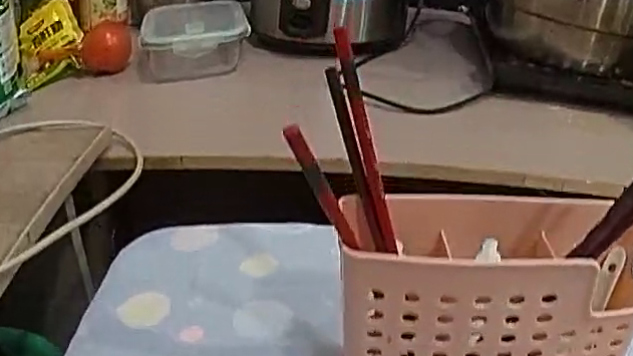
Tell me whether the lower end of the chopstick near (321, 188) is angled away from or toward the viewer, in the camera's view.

away from the viewer

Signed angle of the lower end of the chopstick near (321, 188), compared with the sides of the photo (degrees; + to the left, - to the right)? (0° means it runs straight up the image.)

-28

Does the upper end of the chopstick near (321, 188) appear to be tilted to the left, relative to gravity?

yes

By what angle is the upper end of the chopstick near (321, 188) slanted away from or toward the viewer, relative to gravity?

toward the viewer by 14 deg

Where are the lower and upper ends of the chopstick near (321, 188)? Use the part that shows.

(354, 251) and (289, 125)

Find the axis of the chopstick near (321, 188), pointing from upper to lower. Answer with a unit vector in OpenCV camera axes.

(0.36, 0.69, 0.62)

